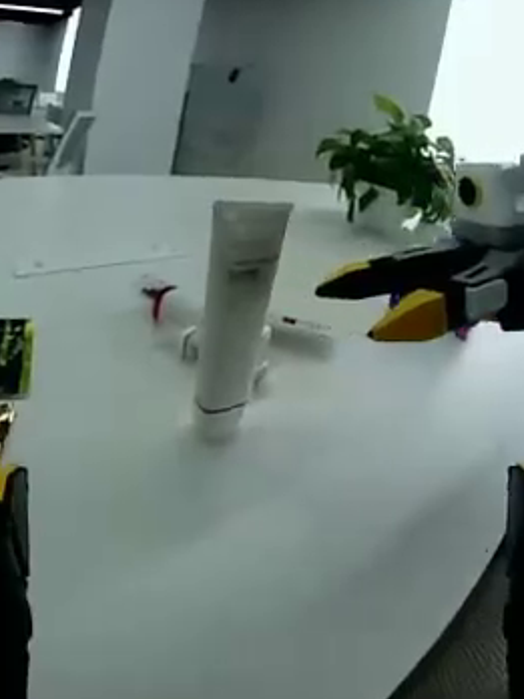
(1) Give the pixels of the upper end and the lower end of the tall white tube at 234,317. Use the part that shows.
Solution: 257,197 and 212,438
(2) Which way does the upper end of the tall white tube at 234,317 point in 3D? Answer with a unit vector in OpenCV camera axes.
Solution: (0.19, -0.84, -0.51)
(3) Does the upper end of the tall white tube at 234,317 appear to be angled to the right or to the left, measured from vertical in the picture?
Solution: right
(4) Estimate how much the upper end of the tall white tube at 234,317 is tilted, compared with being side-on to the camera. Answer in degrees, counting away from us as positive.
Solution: -30
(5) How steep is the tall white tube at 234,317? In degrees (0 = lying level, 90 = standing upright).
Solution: 89°
